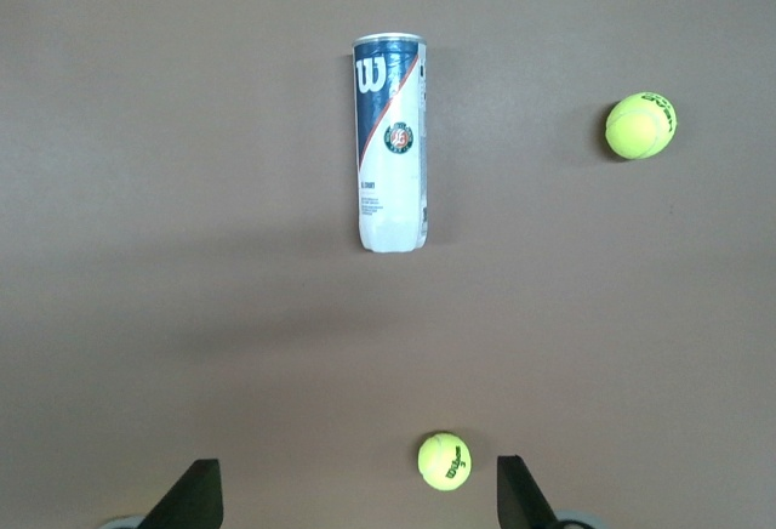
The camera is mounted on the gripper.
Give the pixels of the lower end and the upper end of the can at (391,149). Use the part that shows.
(393,251) and (389,33)
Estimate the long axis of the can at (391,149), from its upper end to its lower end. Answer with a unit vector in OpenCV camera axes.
[0.02, 0.98, 0.20]
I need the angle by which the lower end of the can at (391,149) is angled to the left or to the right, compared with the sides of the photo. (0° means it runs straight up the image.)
Right by 1 degree
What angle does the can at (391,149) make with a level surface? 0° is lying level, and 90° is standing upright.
1 degree
